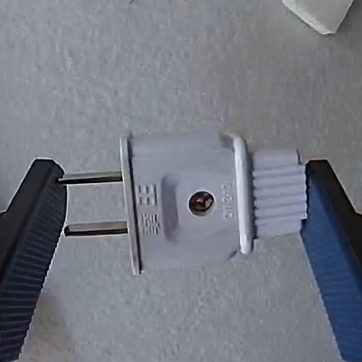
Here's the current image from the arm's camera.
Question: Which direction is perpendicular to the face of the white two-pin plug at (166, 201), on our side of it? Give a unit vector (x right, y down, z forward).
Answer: [0.14, 0.25, -0.96]

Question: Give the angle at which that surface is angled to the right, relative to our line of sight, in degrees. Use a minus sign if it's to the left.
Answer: 7

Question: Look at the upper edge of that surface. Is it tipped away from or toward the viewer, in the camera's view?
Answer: Toward the viewer.

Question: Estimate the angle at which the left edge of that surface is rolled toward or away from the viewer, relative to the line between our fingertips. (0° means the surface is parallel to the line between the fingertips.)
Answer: Toward the viewer by 7 deg.

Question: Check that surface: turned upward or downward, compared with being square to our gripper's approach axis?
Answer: Upward.

